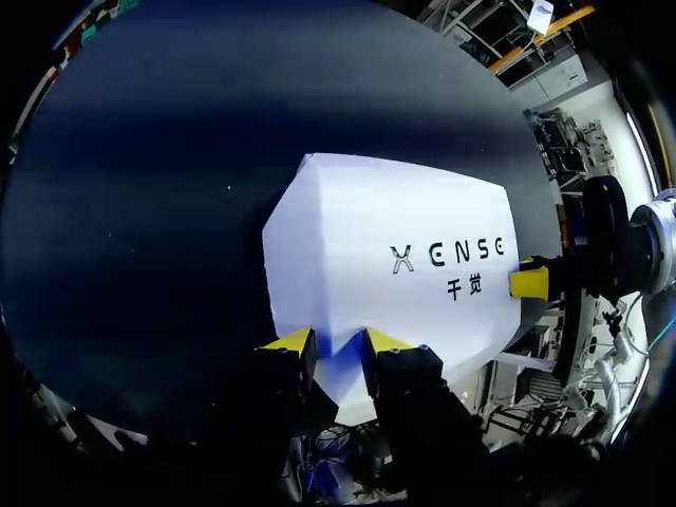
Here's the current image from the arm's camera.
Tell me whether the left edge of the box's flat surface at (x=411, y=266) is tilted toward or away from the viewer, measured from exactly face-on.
toward the viewer

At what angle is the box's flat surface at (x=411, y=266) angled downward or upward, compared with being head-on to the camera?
3° upward

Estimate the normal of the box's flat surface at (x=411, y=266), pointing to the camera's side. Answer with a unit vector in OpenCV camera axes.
[0.34, -0.09, -0.93]

